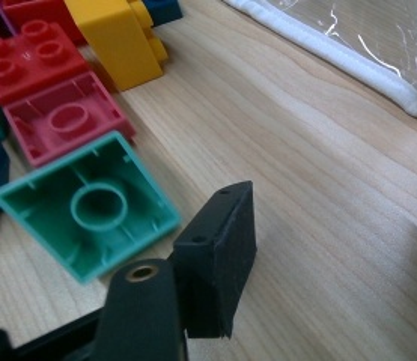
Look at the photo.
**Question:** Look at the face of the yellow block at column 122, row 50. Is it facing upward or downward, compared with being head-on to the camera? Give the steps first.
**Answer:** Normal (right, down, forward): [0.39, 0.71, -0.58]
Result: down

